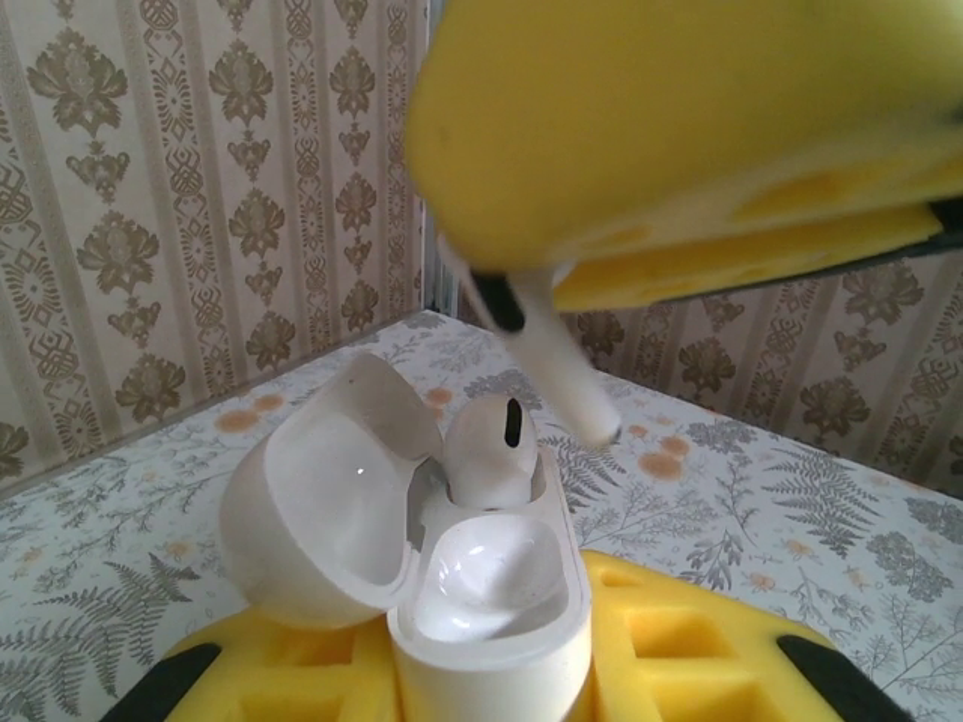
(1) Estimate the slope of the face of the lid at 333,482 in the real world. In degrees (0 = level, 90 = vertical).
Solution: 49 deg
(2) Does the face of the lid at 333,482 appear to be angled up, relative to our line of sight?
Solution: Yes
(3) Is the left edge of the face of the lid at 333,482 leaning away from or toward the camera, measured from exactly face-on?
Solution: Toward the camera
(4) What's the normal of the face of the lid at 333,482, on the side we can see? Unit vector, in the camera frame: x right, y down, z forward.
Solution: (0.79, -0.59, -0.17)
